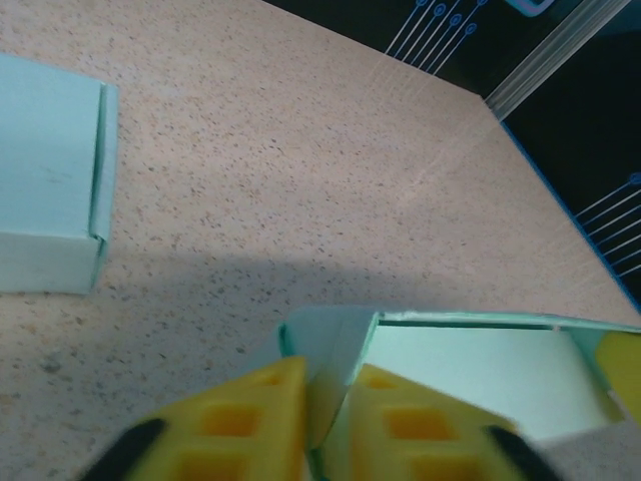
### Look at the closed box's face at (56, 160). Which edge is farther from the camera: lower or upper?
upper

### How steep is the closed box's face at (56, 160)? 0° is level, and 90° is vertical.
1°

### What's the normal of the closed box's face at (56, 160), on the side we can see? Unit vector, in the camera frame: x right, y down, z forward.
x=0.50, y=-0.56, z=-0.66

